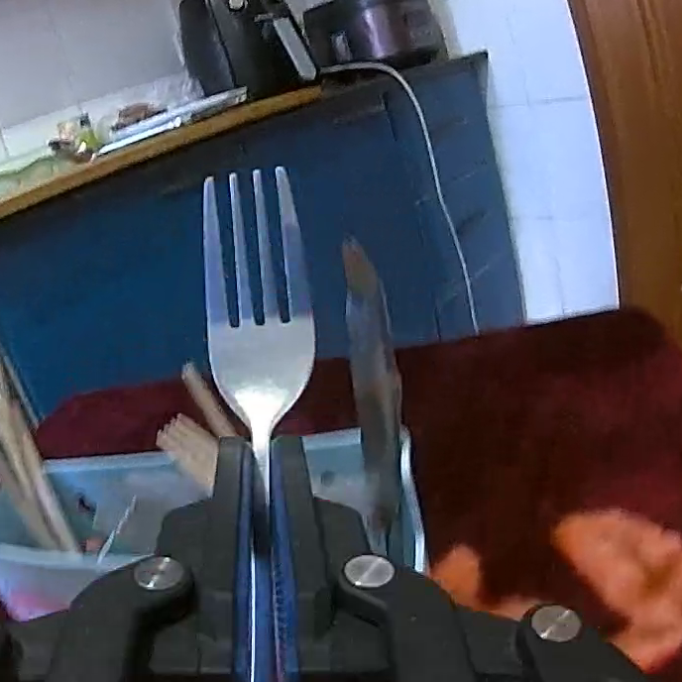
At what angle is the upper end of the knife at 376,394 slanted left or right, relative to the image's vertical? 6° left.
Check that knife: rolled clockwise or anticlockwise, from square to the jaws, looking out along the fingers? Anticlockwise.
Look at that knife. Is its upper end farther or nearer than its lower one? Nearer.
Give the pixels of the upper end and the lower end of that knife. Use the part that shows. 358,237 and 389,551
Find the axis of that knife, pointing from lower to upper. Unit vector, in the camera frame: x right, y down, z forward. x=-0.12, y=-0.93, z=-0.35
